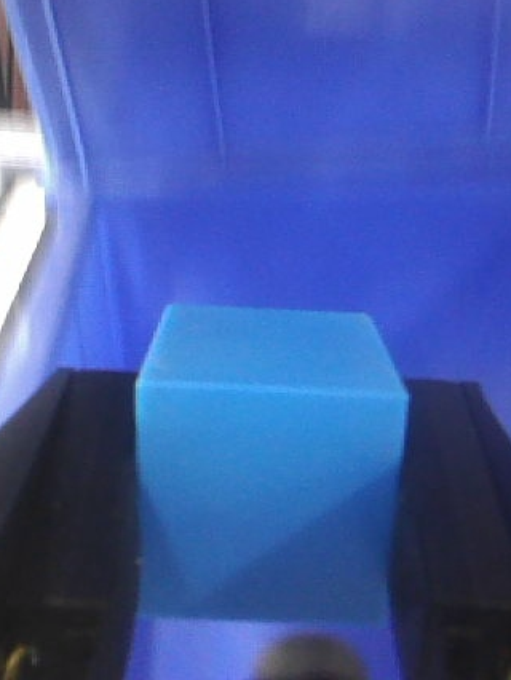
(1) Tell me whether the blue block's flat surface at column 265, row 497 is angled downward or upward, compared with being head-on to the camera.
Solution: Down
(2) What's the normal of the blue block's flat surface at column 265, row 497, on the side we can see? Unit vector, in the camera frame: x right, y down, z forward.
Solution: (-0.02, 0.39, -0.92)
